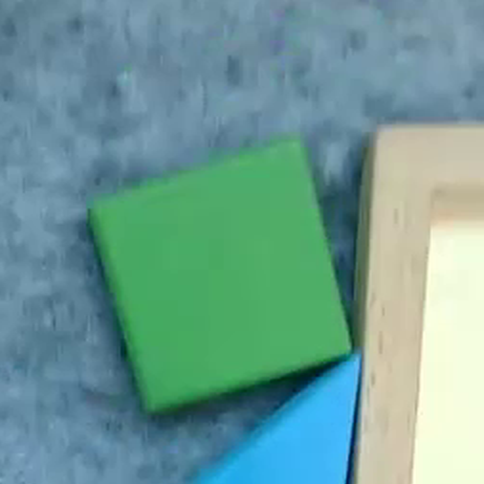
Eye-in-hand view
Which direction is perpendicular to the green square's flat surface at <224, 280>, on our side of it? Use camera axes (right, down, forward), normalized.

(0.13, -0.04, -0.99)

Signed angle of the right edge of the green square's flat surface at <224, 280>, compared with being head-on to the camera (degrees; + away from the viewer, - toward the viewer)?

6

